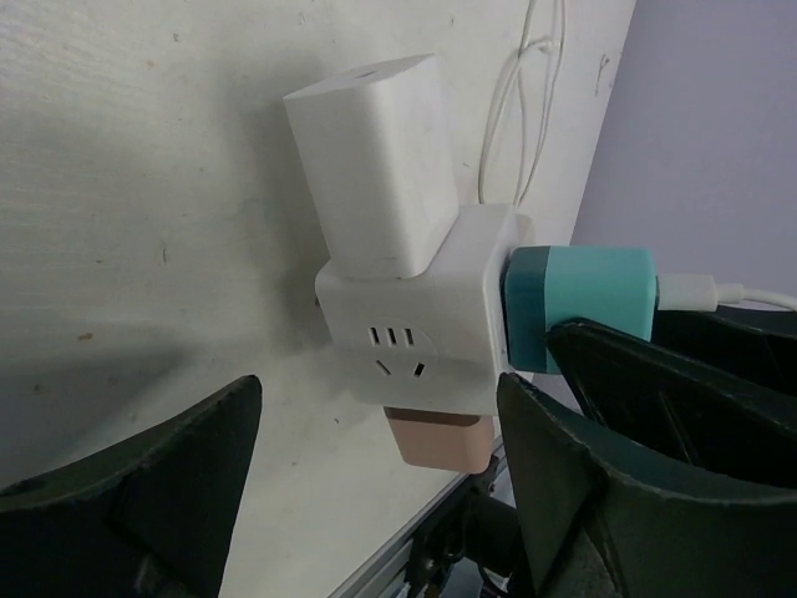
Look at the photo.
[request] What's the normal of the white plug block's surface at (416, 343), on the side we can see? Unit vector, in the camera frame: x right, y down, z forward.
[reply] x=-0.29, y=0.57, z=-0.77
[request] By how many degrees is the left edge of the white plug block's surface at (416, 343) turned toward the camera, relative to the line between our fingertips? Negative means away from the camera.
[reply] -16
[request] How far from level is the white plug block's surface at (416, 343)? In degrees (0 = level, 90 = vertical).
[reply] 75 deg
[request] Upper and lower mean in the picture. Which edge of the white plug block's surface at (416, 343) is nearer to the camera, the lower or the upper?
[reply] Upper
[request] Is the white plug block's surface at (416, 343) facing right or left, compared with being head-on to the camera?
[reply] Left
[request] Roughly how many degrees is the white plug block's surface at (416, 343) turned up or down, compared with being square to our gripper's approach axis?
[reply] Up by 11 deg
